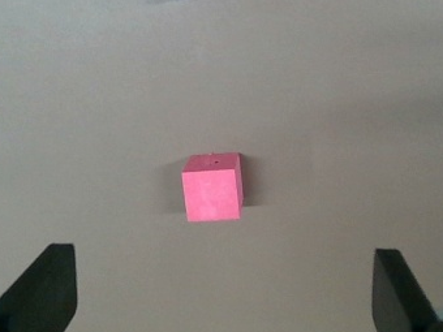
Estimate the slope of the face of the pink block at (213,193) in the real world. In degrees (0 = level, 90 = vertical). 4°
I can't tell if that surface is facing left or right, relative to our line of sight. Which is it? left
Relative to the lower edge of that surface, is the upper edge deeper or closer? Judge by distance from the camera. closer
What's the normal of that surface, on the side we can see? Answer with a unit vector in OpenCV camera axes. x=-0.16, y=0.30, z=-0.94
